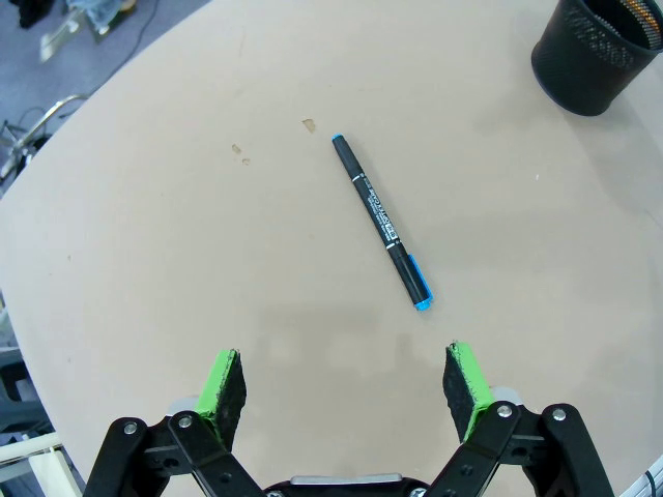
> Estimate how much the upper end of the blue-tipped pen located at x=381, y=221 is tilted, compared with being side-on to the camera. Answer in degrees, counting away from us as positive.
11
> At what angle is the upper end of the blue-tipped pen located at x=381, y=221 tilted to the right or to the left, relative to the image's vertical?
28 degrees left
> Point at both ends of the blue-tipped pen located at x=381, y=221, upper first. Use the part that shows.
x=334, y=135 and x=426, y=309
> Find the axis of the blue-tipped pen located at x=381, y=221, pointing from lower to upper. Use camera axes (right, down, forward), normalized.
x=-0.44, y=-0.88, z=0.17
